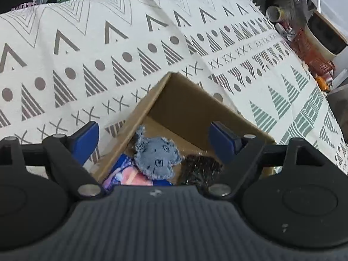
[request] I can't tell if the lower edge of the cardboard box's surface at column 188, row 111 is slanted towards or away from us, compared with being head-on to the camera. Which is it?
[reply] Away.
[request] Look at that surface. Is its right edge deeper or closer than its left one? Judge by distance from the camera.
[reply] Closer.
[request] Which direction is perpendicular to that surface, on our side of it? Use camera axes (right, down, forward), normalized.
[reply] [-0.37, 0.72, -0.59]
